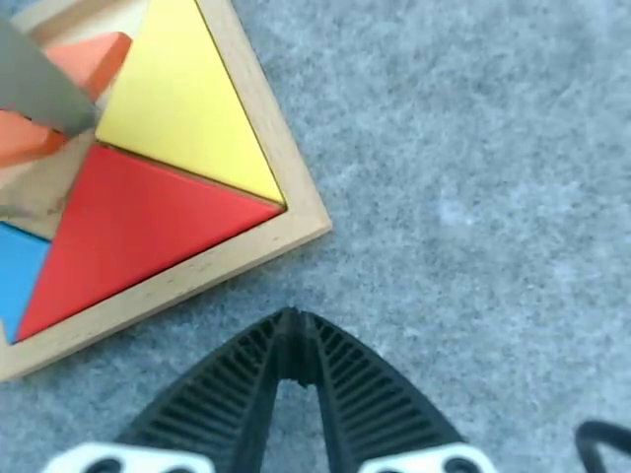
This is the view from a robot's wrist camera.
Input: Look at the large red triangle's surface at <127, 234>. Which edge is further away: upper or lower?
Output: The upper edge.
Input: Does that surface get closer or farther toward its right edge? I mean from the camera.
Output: Closer.
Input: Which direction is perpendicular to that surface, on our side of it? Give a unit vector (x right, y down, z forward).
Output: x=-0.17, y=-0.12, z=-0.98
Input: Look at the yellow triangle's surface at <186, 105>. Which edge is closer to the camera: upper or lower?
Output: The lower edge.
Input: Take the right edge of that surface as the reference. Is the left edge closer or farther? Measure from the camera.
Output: Farther.
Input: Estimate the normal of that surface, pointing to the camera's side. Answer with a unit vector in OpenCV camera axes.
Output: x=-0.17, y=-0.13, z=-0.98
